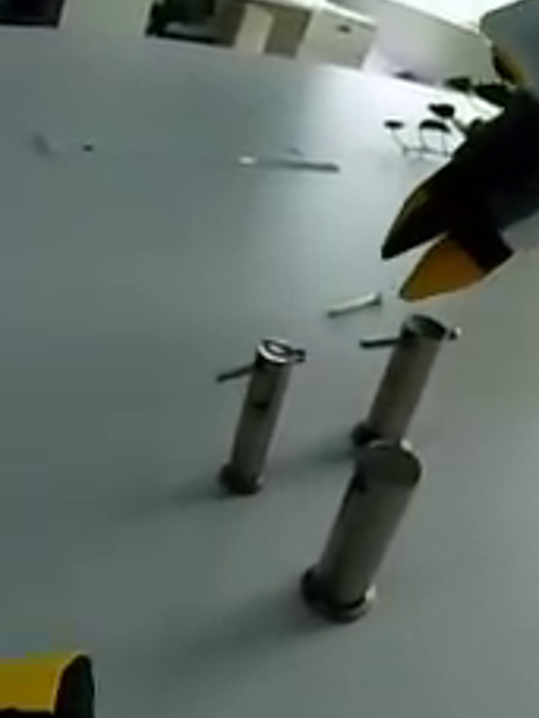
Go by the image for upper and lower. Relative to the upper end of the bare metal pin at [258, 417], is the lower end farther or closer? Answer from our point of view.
Farther.
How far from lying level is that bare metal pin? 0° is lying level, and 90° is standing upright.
89 degrees.
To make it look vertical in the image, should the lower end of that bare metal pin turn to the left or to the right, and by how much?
Turn it right by 15 degrees.
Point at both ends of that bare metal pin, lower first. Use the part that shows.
[238, 493] and [279, 341]
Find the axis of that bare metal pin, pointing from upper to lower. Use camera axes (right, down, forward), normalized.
x=-0.23, y=0.80, z=0.55
